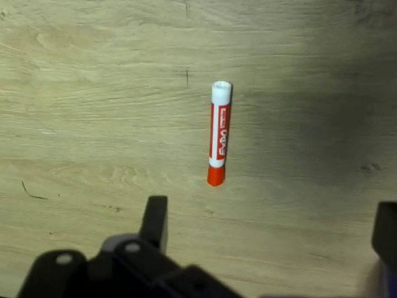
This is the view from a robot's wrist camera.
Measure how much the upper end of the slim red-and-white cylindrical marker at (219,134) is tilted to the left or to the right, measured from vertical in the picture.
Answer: right by 3 degrees
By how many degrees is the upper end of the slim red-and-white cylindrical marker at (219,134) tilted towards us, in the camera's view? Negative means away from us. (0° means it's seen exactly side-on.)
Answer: 32
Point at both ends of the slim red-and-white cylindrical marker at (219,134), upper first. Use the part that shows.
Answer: (222,80) and (216,186)
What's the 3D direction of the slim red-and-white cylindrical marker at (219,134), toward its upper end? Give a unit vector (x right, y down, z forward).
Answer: (0.02, -0.83, -0.55)
